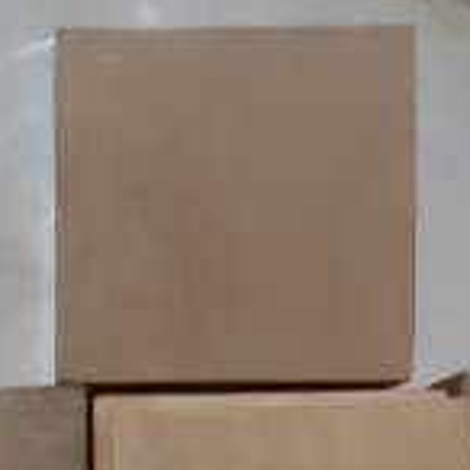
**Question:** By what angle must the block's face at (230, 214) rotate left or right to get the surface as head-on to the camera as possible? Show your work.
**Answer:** Normal (right, down, forward): (0.08, -0.17, -0.98)
Result: turn it left by 4°

